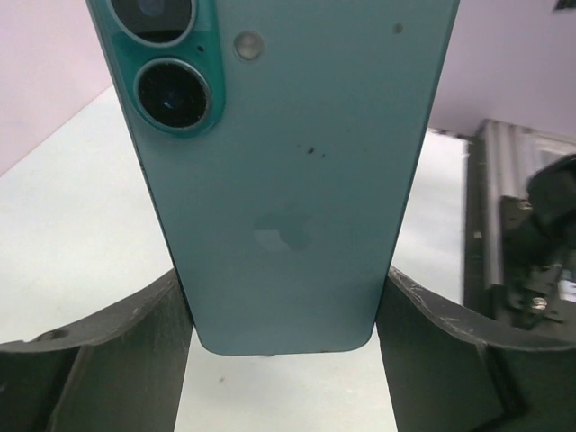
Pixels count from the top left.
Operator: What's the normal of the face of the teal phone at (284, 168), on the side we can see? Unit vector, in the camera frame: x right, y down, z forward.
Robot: (0.05, 0.65, -0.76)
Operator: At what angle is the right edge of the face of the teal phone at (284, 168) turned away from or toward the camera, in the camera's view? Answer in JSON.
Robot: {"direction": "away", "degrees": 3}
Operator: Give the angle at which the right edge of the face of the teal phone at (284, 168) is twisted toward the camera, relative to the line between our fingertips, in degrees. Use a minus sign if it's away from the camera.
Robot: -3
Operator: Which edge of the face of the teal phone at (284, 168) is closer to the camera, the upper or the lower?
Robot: the upper edge
